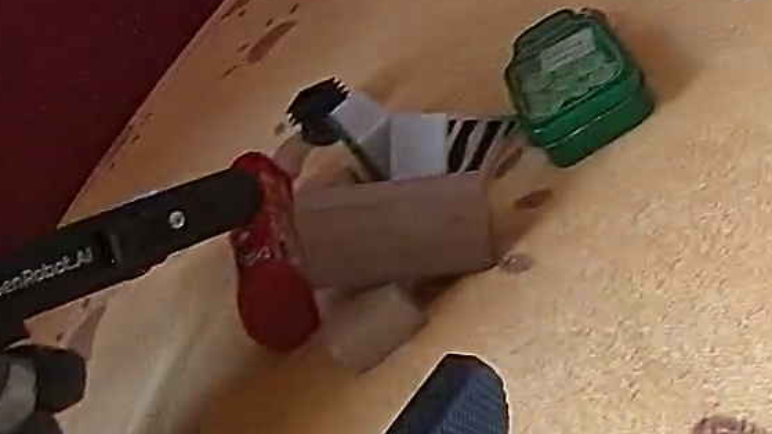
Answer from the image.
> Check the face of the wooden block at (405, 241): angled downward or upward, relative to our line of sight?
Down
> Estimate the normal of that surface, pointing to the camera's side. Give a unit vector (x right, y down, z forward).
[0.00, 0.37, -0.93]
